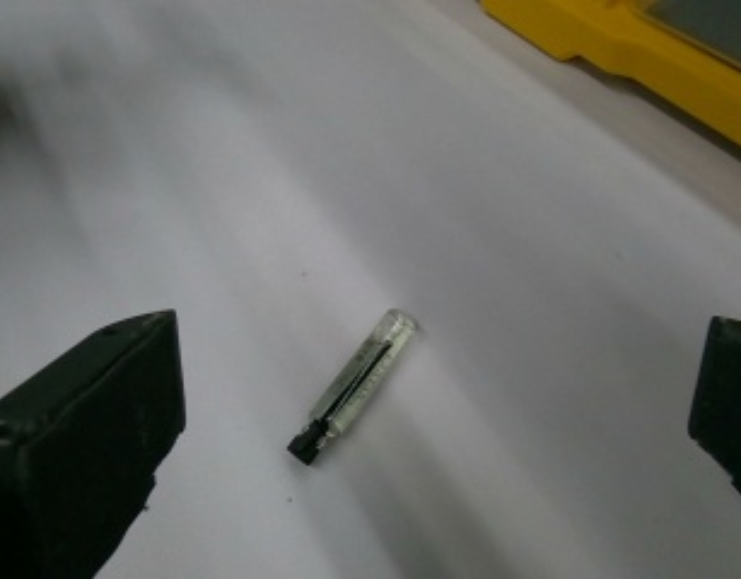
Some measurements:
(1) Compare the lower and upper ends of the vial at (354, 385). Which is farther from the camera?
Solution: the upper end
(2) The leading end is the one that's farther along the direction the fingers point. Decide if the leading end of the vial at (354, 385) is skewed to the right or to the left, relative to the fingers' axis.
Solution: to the right
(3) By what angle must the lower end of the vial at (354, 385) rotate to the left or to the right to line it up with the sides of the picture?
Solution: turn it 36 degrees to the right
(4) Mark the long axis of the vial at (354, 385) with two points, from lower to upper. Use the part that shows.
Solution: (300, 460) and (406, 314)
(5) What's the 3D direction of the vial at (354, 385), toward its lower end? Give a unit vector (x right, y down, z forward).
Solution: [-0.57, 0.74, -0.35]
